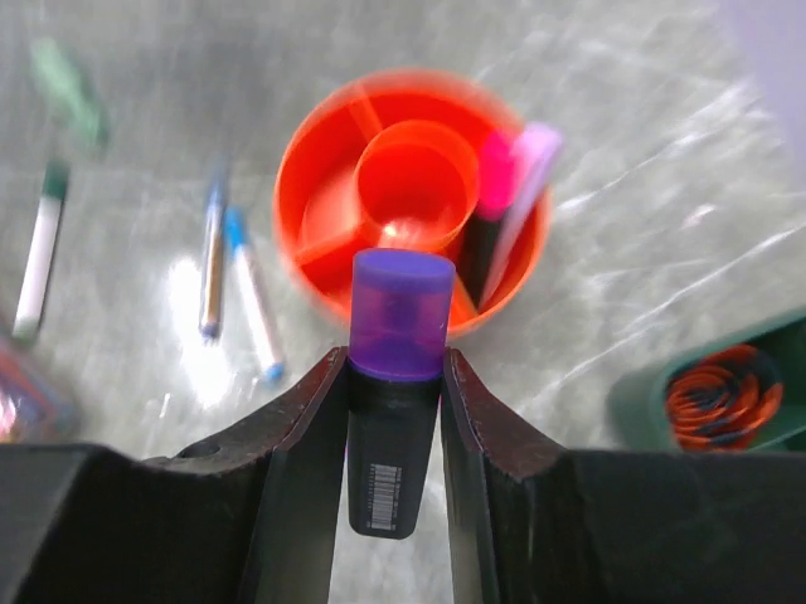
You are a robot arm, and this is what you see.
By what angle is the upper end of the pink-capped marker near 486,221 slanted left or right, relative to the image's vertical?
right by 13 degrees
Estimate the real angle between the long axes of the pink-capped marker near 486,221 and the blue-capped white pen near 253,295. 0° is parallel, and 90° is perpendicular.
42 degrees
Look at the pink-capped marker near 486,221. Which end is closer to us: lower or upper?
the upper end
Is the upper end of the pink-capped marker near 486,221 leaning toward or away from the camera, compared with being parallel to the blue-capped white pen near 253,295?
toward the camera
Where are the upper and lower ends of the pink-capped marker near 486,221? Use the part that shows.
507,134 and 467,304
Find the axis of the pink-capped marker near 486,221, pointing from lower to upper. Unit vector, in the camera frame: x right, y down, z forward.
[0.15, -0.88, -0.45]
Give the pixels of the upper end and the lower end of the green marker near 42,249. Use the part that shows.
60,160 and 23,339
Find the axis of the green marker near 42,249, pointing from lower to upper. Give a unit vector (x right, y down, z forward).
[0.03, -0.98, 0.21]
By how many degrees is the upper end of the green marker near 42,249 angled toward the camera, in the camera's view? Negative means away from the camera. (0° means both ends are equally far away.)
-14
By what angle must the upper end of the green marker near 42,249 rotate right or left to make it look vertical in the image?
turn it left by 12 degrees
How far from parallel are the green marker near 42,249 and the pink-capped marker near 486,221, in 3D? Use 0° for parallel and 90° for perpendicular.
40 degrees
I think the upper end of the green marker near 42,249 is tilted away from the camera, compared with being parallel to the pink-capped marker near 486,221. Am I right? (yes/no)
yes
